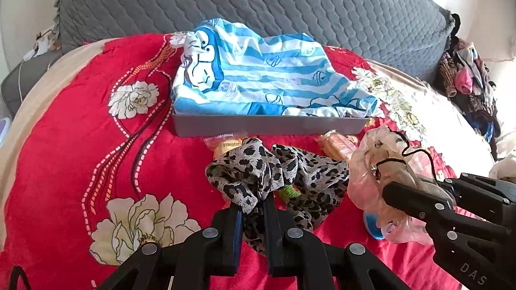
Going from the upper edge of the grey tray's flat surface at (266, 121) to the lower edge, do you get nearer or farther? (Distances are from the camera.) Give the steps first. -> Normal (right, down, forward): [0.17, 0.73, -0.66]
Result: farther
